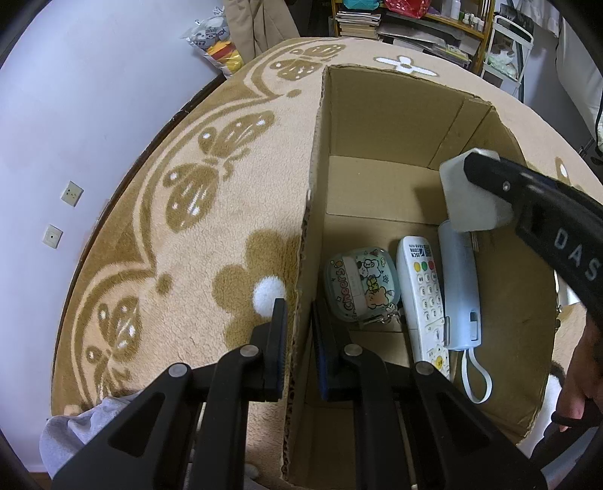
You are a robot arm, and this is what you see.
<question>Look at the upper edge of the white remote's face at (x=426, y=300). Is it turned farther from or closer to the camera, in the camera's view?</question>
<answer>Farther.</answer>
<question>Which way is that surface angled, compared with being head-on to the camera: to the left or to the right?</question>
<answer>Right.</answer>
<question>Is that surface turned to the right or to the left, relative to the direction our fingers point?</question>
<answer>Right.</answer>
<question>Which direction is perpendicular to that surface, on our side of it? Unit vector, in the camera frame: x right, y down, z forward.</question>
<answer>[0.39, -0.32, -0.86]</answer>
